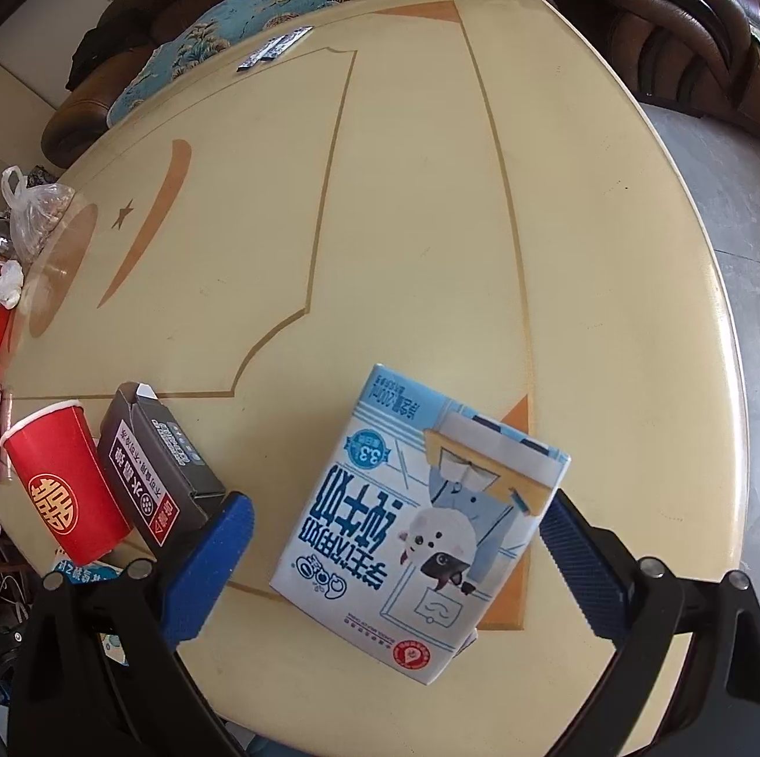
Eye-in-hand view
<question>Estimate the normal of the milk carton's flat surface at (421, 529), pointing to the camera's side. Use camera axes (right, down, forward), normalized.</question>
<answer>(-0.30, -0.22, -0.93)</answer>
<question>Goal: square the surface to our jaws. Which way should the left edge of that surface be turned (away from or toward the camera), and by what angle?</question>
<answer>turn it toward the camera by 15°</answer>
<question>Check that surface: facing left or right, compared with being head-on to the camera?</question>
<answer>left</answer>
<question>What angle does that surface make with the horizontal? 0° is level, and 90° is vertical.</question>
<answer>1°</answer>
